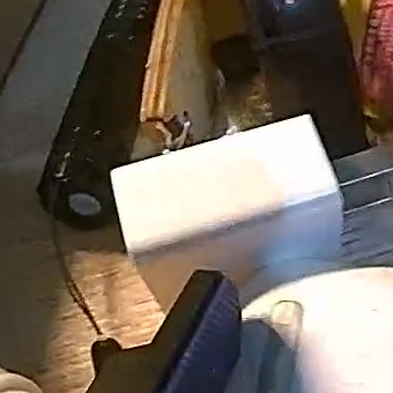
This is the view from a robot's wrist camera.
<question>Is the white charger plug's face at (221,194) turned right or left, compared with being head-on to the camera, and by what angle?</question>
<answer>left by 8 degrees</answer>
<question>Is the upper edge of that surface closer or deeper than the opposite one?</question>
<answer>deeper</answer>
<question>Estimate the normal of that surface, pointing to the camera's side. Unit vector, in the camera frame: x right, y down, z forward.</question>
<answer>x=-0.16, y=-0.42, z=-0.89</answer>
